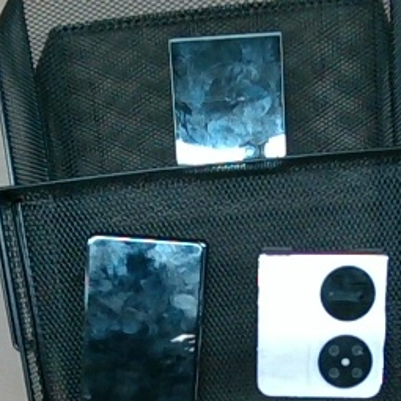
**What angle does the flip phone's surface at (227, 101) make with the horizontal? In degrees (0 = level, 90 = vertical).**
6°

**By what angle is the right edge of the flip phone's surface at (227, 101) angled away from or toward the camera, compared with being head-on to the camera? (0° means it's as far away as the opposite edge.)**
4° toward

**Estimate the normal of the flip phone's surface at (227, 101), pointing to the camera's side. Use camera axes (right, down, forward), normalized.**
x=-0.12, y=0.01, z=-0.99

